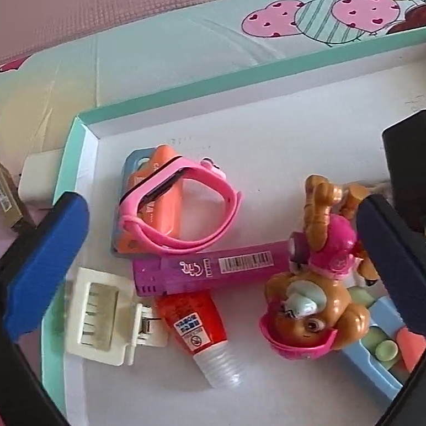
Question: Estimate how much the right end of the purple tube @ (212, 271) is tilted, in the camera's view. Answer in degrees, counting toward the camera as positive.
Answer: -6

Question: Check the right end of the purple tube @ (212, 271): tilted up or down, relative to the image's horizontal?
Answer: Up

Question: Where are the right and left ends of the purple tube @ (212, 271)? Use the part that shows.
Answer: (291, 256) and (132, 279)

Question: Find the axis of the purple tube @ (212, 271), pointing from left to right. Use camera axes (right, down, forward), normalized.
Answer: (0.98, -0.13, 0.12)

